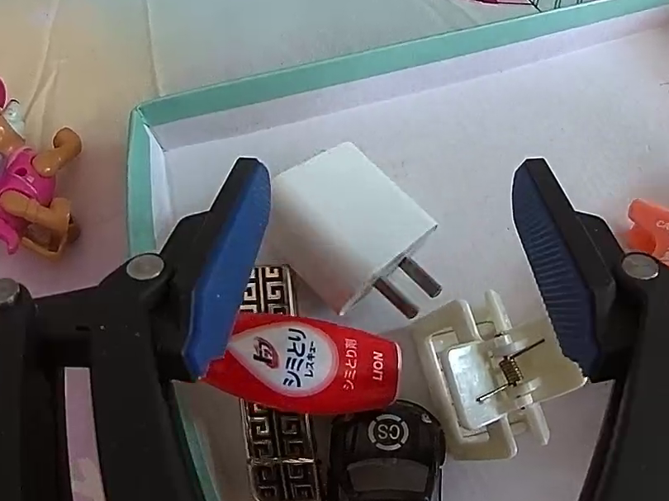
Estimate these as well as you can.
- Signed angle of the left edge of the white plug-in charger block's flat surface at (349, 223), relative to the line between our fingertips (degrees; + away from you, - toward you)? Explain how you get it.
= Normal (right, down, forward): (0.01, -0.30, -0.95)
Line between the fingertips: (1.00, 0.02, -0.09)
Result: -5
